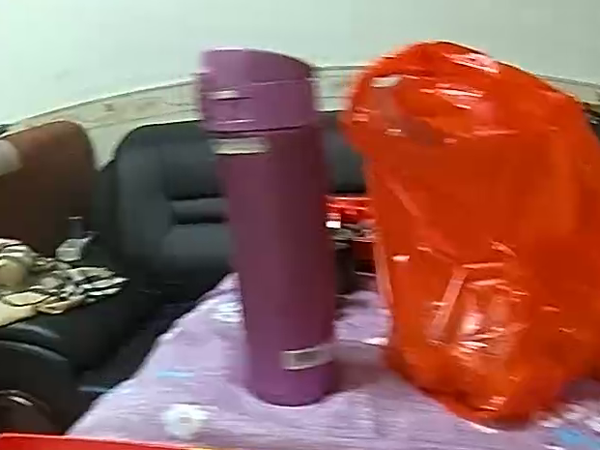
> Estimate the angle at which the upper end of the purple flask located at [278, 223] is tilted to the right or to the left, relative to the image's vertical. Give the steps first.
Ends: upper [251, 44]; lower [297, 405]
Result: left by 7°
